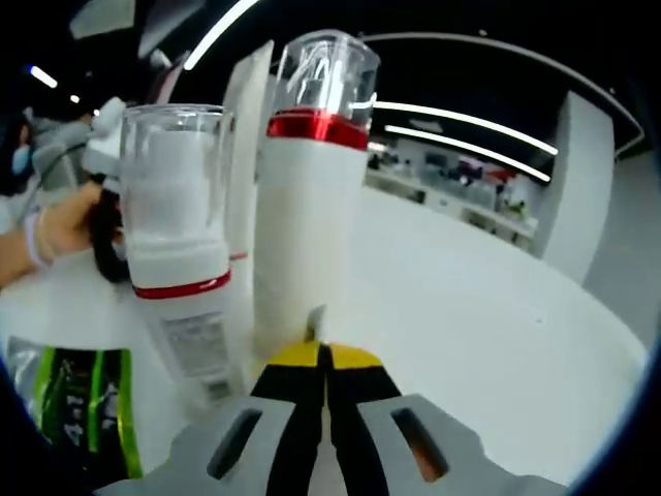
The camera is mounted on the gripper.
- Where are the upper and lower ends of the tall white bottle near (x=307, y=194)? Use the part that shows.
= (x=341, y=32) and (x=285, y=361)
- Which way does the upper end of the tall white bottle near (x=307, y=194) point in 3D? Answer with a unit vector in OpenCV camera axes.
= [0.18, -0.95, -0.24]
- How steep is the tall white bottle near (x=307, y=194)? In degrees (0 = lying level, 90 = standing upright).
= 81 degrees
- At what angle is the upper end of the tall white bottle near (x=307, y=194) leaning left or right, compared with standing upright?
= Right by 1 degree
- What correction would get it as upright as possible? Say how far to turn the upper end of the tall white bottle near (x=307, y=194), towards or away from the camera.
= Turn it towards the camera by 9 degrees
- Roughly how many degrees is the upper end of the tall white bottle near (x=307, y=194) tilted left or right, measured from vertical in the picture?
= Right by 10 degrees
